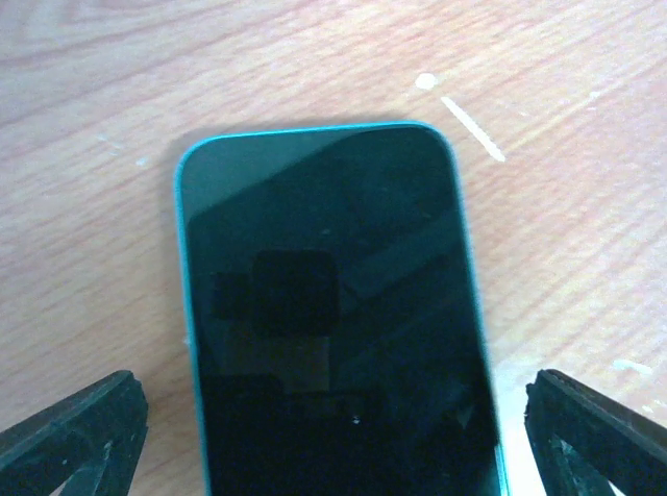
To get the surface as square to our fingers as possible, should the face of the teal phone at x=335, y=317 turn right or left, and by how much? Turn it 9 deg left.
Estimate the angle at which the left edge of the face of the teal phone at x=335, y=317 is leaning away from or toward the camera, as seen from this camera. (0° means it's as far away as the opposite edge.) 8 deg toward.
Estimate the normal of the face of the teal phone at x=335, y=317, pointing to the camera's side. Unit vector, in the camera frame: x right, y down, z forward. (0.13, -0.09, -0.99)
